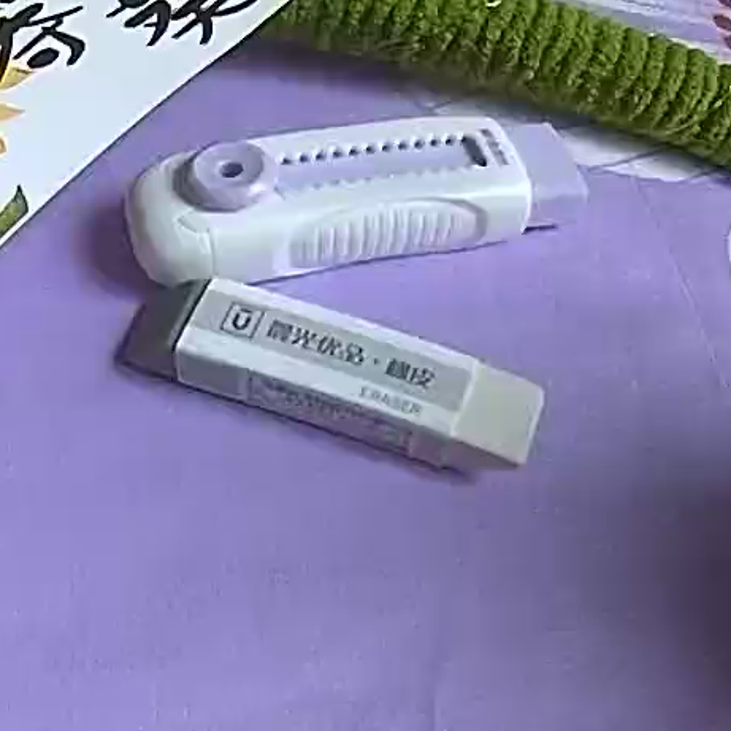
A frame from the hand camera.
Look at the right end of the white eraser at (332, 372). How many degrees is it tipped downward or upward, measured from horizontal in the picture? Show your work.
Ends: right (531, 447); left (131, 307)
Result: Downward by 19°.

